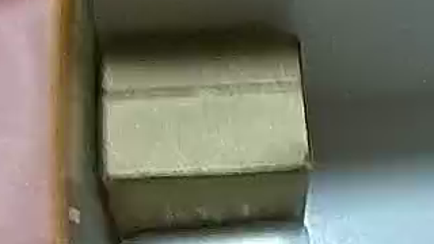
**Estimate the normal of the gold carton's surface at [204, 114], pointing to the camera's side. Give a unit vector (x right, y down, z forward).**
(0.01, -0.45, -0.89)

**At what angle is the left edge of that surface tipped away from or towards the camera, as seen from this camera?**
0 degrees

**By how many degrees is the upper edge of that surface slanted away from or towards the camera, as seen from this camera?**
27 degrees away from the camera

